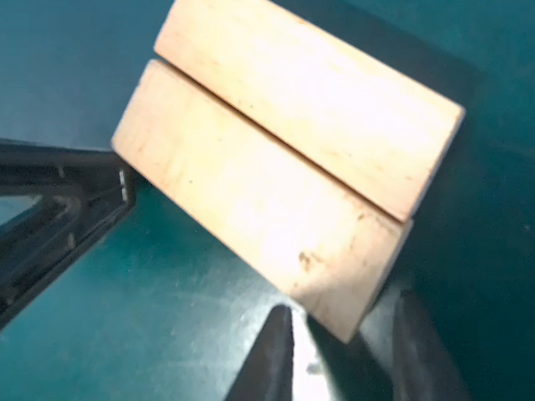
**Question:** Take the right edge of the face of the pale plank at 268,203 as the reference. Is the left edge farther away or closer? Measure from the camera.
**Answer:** farther away

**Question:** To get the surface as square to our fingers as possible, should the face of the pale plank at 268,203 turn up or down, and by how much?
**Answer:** turn it 38° down

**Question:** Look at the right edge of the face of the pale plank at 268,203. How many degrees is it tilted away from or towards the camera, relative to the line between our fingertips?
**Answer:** 18° towards

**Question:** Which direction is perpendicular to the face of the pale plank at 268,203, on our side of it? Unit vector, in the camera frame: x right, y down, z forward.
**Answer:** x=-0.44, y=0.06, z=-0.89

